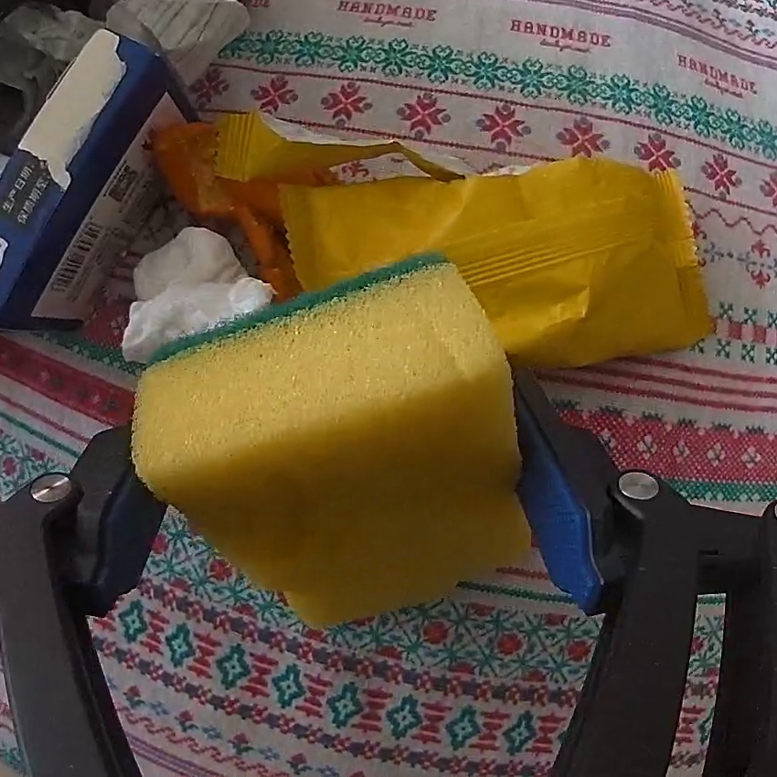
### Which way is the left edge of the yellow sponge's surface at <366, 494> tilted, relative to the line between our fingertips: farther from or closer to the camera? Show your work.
Normal (right, down, forward): (0.21, 0.71, -0.68)
Line between the fingertips: (1.00, -0.01, 0.08)
Result: closer

